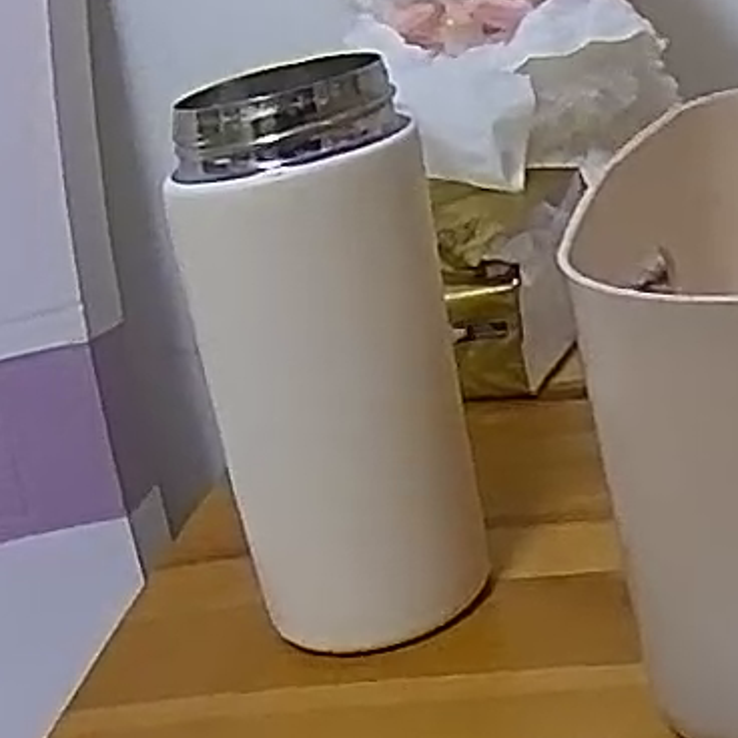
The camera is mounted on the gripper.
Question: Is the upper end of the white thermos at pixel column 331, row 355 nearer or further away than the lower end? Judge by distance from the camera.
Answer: nearer

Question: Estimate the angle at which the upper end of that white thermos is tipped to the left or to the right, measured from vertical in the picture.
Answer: 13 degrees left

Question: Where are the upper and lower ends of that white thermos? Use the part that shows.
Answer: column 271, row 65 and column 402, row 645

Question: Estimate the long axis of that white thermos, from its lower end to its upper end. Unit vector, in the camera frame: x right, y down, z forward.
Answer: [-0.22, -0.92, -0.34]

